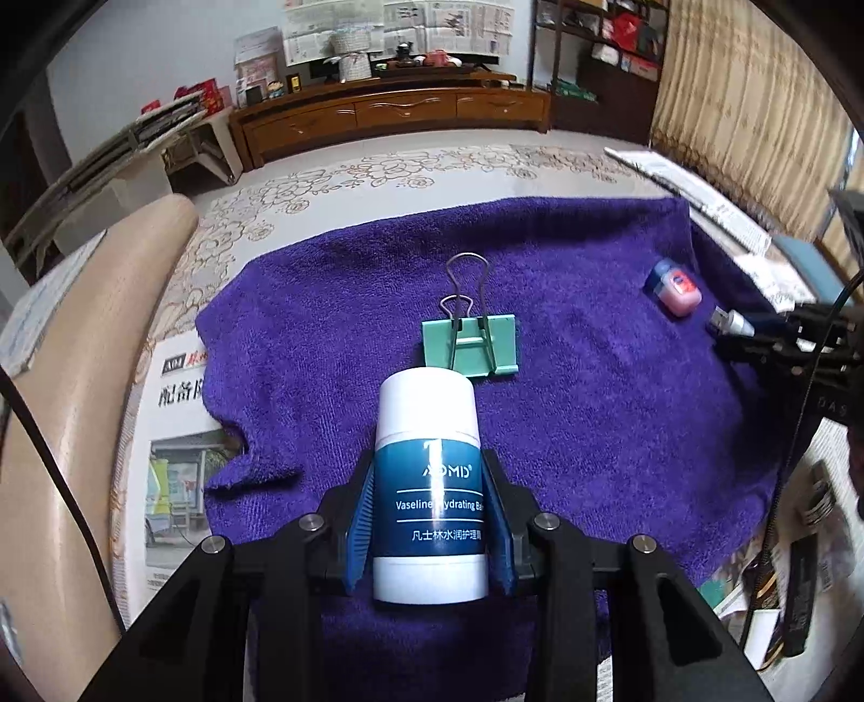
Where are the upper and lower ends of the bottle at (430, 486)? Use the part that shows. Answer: (428, 367) and (432, 604)
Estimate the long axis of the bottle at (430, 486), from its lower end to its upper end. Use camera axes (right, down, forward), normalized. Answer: x=-0.02, y=-0.81, z=0.59
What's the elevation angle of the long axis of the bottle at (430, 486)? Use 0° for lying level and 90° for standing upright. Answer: 1 deg.
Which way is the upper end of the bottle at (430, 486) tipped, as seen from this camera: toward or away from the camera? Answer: Away.
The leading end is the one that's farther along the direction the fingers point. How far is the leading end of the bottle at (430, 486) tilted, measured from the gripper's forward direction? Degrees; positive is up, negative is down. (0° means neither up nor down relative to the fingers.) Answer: 43
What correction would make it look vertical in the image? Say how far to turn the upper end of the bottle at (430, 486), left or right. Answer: Turn it right by 1 deg.
